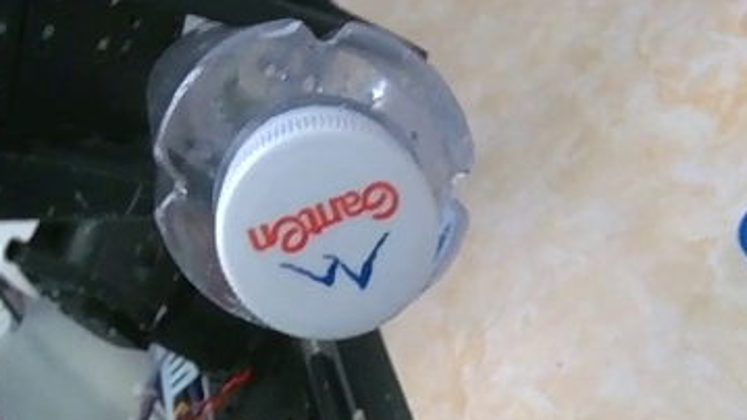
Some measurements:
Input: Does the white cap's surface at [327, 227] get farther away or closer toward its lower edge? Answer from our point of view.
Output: Farther away
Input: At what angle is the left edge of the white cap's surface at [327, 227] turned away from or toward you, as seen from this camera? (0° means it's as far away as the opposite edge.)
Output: 4° toward me
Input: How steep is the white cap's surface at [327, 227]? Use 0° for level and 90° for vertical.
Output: 67°
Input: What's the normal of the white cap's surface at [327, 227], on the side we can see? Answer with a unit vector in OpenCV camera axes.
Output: [0.11, 0.21, -0.97]
